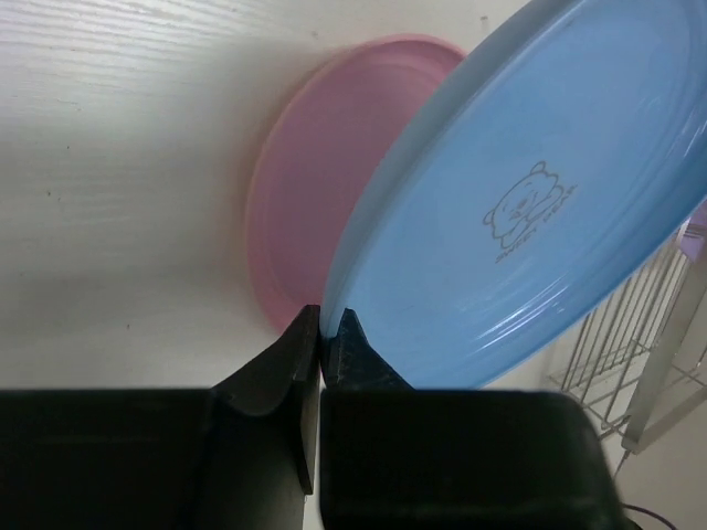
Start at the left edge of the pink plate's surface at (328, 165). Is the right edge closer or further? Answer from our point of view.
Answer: further
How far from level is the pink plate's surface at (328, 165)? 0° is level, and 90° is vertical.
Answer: 1°
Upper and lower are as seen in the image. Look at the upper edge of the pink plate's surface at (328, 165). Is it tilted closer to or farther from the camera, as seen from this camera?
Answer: closer
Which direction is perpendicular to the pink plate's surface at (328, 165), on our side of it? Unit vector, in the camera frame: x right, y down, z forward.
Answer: [0.57, 0.34, -0.75]
